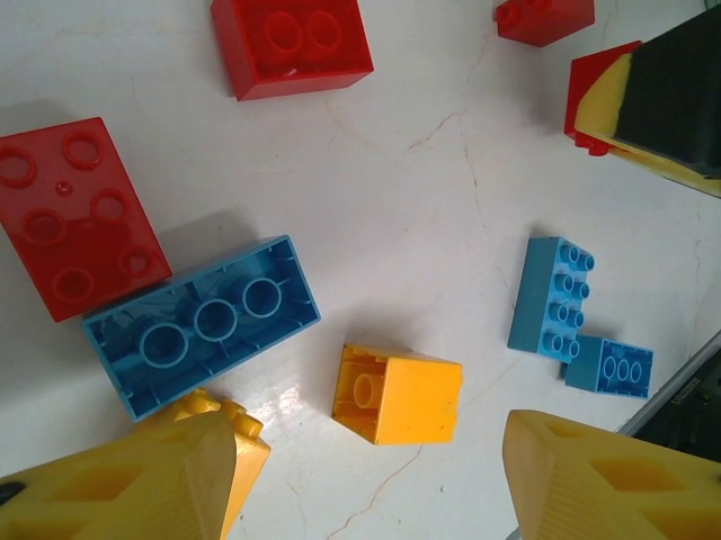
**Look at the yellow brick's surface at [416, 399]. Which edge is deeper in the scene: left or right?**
The right edge

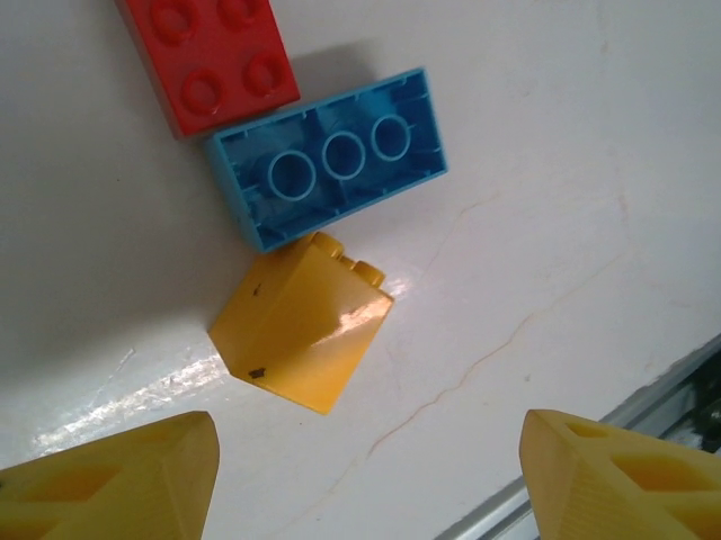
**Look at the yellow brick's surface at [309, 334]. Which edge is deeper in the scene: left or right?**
The right edge

